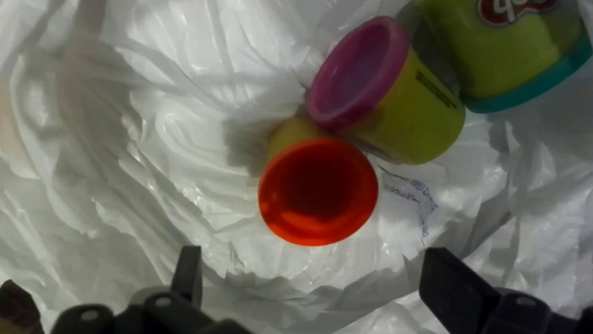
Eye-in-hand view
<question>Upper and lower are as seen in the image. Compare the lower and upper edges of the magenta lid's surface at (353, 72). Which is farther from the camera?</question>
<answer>upper</answer>
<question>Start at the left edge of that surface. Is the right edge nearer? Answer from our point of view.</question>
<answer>yes</answer>
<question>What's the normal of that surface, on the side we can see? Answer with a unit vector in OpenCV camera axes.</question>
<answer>(-0.71, -0.41, -0.57)</answer>
